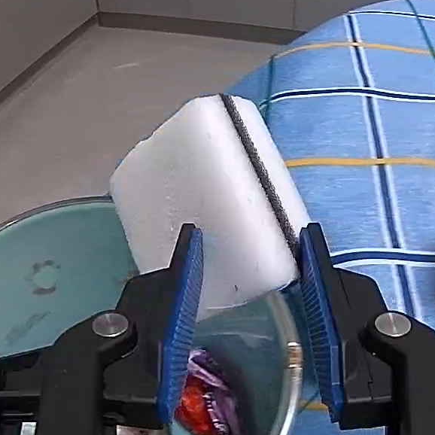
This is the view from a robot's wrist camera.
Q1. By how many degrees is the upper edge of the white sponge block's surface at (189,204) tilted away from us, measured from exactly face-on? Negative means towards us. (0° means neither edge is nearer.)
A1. -8

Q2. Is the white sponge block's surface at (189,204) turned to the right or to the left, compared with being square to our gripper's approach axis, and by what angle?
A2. To the left by 41 degrees.

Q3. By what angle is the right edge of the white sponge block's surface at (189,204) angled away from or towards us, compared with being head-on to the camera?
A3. Towards us by 46 degrees.

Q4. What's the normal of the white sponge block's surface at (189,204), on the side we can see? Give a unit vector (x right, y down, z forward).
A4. (-0.67, 0.12, -0.73)

